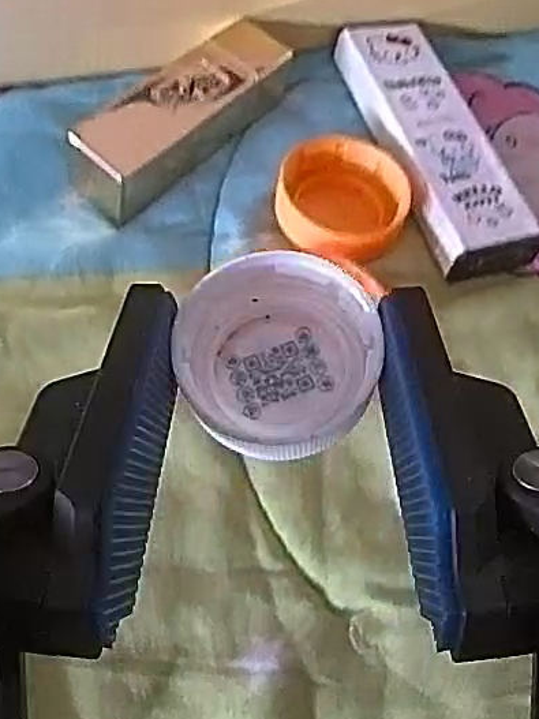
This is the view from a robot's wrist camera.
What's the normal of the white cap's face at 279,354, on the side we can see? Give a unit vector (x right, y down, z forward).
x=0.10, y=-0.05, z=-0.99

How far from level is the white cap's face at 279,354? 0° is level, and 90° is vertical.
25°

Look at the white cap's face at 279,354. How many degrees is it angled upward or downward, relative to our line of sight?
4° upward

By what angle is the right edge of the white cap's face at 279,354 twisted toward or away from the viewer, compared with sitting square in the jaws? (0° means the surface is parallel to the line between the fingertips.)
6° away from the viewer

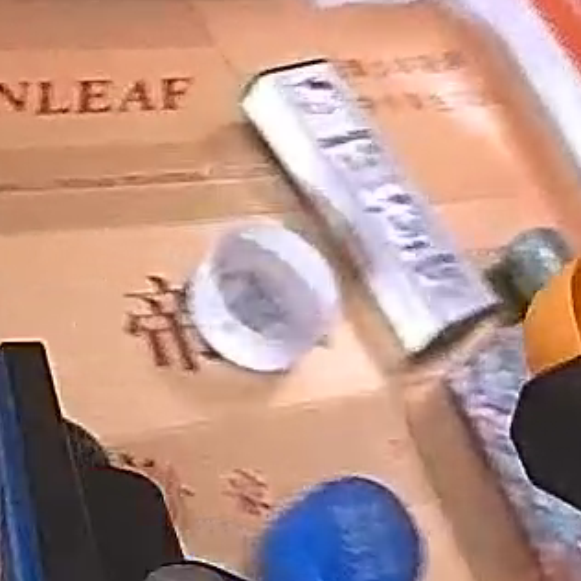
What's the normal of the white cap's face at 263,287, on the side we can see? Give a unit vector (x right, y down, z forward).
x=0.46, y=-0.44, z=-0.78

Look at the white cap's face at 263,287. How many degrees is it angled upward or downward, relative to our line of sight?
29° upward

